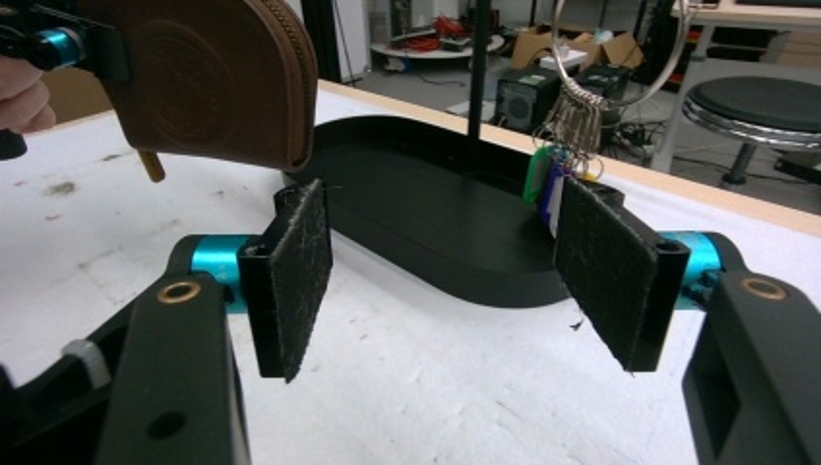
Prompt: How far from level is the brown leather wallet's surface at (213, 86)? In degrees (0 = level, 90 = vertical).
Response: 88°

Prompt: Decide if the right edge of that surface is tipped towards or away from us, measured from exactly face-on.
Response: Towards

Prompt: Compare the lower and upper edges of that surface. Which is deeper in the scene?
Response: Lower

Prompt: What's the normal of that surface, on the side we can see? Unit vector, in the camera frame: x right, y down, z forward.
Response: x=-0.25, y=0.54, z=-0.80

